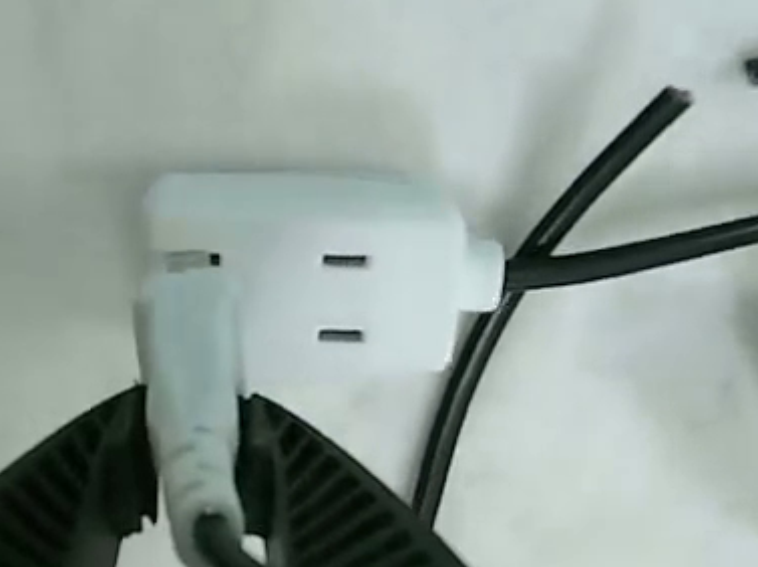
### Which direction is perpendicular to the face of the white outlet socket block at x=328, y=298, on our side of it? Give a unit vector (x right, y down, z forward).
(0.12, 0.33, -0.94)

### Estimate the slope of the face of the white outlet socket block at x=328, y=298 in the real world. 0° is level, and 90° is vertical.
0 degrees

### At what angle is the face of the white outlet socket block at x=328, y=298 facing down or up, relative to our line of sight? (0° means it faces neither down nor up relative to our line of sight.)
Down by 20 degrees

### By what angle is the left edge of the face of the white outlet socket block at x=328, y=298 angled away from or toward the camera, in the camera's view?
Toward the camera by 4 degrees

